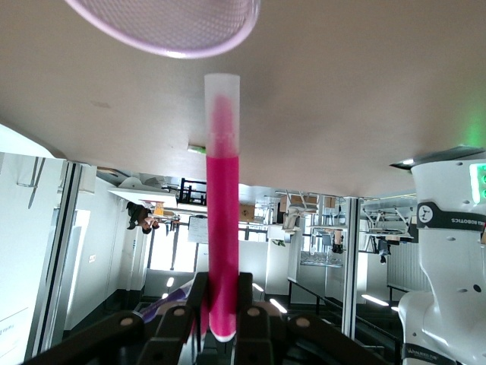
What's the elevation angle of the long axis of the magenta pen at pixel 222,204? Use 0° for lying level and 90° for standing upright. 68°.
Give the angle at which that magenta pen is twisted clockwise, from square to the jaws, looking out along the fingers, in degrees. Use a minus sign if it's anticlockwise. 2
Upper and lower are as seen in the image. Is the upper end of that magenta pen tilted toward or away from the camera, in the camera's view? Toward the camera.
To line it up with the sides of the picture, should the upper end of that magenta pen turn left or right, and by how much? 0°.
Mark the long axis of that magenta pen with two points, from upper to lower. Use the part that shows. 223,74 and 222,341
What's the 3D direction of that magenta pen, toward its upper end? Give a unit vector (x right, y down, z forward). [0.02, -0.98, -0.21]
